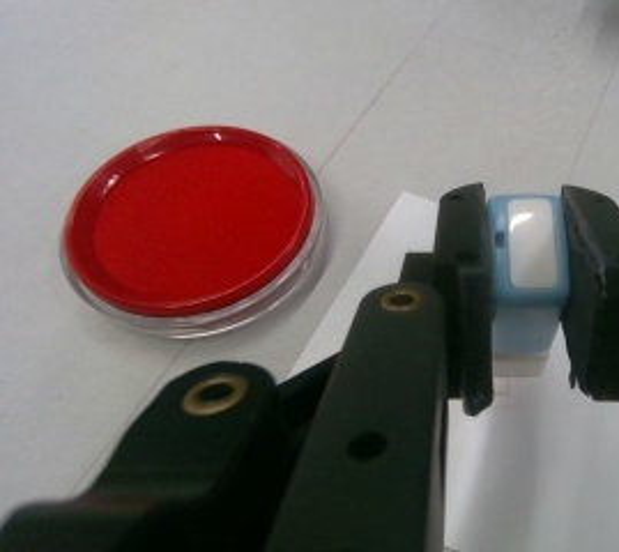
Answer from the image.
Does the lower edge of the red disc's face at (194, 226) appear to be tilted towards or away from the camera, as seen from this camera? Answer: towards
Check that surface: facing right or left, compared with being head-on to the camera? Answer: left
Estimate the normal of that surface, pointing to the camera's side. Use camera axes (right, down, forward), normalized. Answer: [-0.19, -0.49, -0.85]
